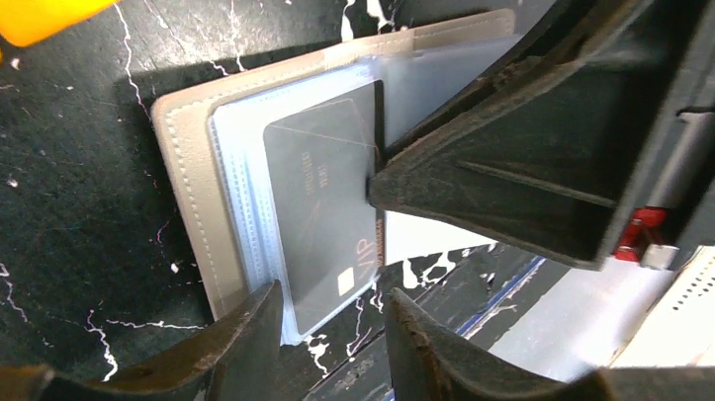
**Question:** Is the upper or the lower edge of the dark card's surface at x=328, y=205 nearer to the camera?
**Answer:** Upper

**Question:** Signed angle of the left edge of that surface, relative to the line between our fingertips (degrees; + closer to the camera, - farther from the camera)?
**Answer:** 40

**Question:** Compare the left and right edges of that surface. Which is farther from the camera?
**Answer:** Right

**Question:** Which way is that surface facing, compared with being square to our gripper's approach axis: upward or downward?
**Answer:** Up

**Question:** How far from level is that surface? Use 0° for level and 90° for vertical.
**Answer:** 5°

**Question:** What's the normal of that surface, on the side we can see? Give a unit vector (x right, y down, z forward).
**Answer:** [0.67, 0.30, -0.68]

